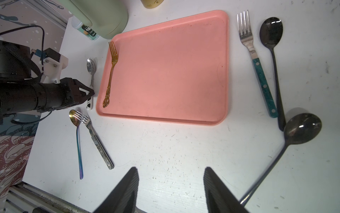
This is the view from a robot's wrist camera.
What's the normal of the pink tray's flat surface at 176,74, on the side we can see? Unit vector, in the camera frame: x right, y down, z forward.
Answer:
x=-0.35, y=-0.21, z=-0.91
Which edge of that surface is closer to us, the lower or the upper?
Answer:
The lower edge.
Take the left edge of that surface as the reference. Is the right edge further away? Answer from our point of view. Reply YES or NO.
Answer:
NO
